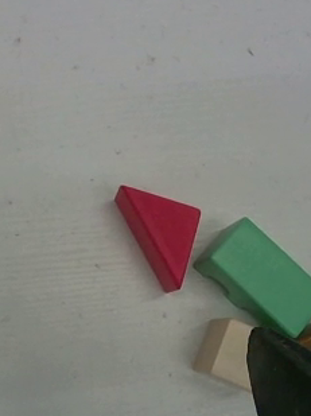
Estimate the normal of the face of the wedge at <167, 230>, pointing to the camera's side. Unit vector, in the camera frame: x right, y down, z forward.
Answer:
[0.19, -0.22, -0.96]
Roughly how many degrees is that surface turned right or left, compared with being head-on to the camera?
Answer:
12 degrees right
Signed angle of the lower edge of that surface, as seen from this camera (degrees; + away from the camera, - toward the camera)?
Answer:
-11
